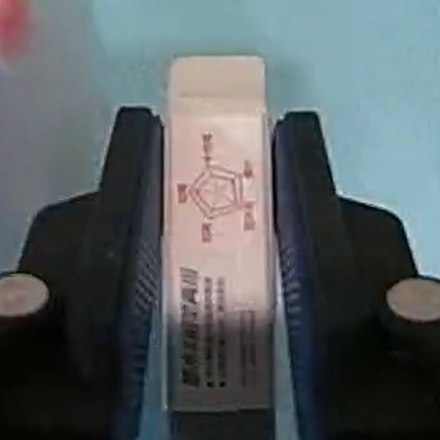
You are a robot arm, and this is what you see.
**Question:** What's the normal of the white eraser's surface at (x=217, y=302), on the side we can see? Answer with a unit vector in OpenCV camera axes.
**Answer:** [0.00, -0.46, -0.89]

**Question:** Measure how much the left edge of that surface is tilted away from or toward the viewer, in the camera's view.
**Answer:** 0°

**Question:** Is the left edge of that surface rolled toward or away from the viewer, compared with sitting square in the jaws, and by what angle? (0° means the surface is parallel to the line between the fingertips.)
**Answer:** 0°

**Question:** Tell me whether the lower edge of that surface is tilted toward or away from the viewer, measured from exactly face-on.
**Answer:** toward

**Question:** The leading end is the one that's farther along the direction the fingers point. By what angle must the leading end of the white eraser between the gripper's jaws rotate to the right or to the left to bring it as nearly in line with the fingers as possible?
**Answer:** turn it right by 2°

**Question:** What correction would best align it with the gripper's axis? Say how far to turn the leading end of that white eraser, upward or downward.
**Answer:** turn it down by 29°

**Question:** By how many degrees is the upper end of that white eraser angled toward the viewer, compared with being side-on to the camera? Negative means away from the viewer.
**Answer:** -26

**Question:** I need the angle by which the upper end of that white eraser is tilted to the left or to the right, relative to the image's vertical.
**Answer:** left by 2°

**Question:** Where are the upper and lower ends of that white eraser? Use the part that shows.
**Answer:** (x=211, y=57) and (x=225, y=411)

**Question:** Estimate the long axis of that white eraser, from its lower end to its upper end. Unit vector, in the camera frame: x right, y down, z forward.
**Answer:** [-0.04, -0.90, 0.43]

